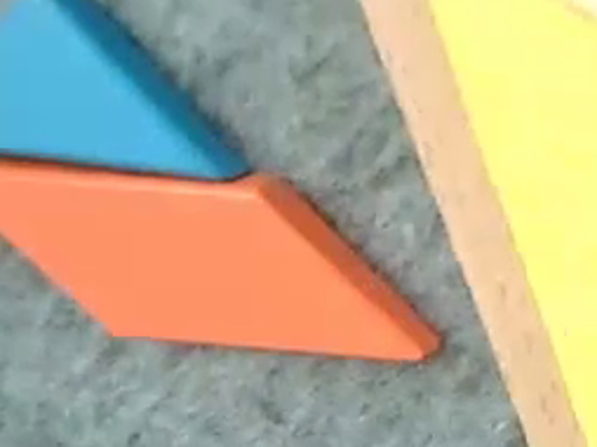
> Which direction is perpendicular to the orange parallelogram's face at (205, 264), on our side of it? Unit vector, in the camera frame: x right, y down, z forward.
[-0.41, 0.32, -0.85]
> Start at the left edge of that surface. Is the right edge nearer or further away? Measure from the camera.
Nearer.
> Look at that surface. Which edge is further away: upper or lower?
Lower.
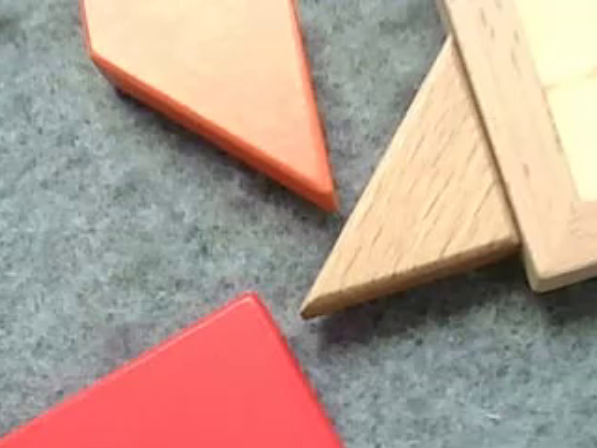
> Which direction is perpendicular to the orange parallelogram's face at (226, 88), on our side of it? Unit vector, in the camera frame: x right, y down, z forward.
[-0.19, -0.30, -0.94]
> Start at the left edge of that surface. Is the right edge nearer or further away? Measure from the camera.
Nearer.
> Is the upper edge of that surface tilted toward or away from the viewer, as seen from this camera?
Away.
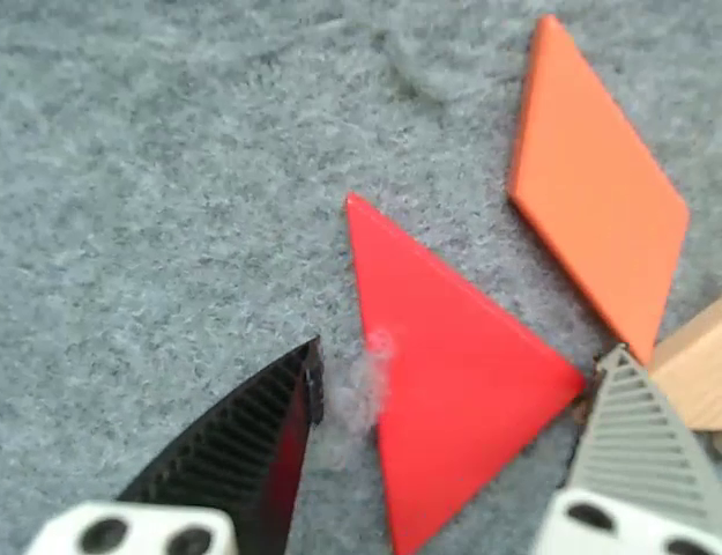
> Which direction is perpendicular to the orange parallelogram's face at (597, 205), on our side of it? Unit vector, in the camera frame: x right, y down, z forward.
[-0.05, 0.26, -0.96]
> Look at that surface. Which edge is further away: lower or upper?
Lower.
